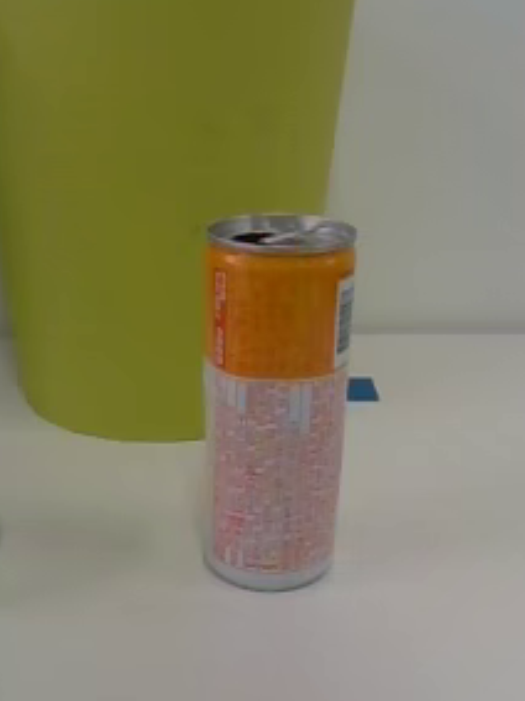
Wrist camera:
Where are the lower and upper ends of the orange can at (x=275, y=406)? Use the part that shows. (x=267, y=589) and (x=283, y=214)
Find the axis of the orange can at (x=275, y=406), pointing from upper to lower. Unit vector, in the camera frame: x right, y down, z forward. (-0.03, 0.94, 0.33)
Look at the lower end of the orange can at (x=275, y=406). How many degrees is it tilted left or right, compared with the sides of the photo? 2° left
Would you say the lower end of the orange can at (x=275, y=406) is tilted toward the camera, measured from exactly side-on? No
